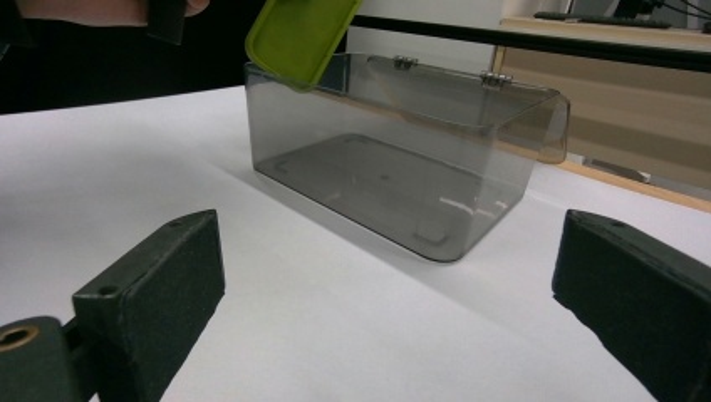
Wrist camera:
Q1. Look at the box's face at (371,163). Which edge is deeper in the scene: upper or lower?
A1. Lower

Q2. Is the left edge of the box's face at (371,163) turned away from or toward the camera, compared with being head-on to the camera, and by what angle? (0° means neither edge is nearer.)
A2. Away by 38°

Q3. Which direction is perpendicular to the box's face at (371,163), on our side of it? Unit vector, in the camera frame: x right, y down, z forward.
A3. (-0.62, 0.36, -0.69)

